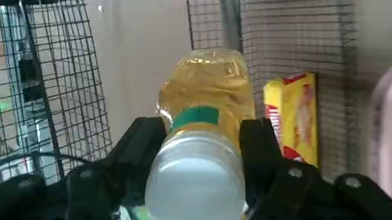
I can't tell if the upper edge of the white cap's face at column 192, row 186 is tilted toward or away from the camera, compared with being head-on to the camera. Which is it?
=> Toward.
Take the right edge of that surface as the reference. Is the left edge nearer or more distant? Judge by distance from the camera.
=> More distant.
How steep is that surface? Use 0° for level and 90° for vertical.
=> 40 deg.
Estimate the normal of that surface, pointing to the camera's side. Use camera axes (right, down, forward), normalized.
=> [-0.11, 0.37, -0.92]
